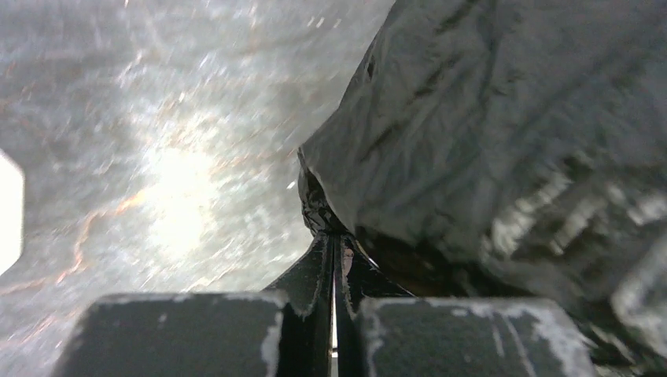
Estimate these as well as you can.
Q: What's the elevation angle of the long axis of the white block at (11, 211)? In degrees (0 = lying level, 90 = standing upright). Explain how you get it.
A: Ends: lower (10, 273); upper (12, 151)
Axis, upper to lower (right, down, forward): x=-0.15, y=0.98, z=0.14
Up: x=0.24, y=0.18, z=-0.96
Result: 0°.
